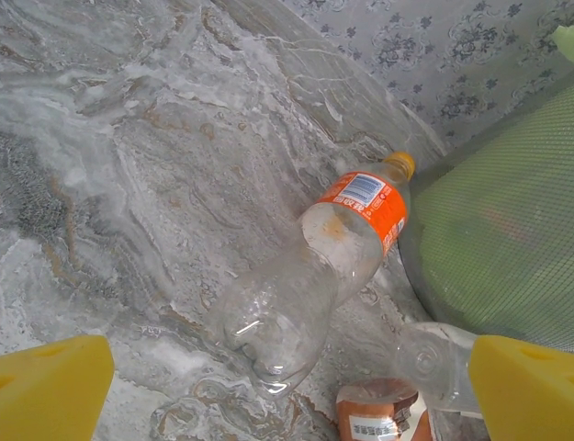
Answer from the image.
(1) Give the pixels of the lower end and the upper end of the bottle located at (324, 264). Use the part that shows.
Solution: (237, 374) and (408, 155)
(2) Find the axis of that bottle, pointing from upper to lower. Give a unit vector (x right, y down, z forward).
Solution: (-0.57, 0.59, -0.57)
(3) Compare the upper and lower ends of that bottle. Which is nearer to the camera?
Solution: lower
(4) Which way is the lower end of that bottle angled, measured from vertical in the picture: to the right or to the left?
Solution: left
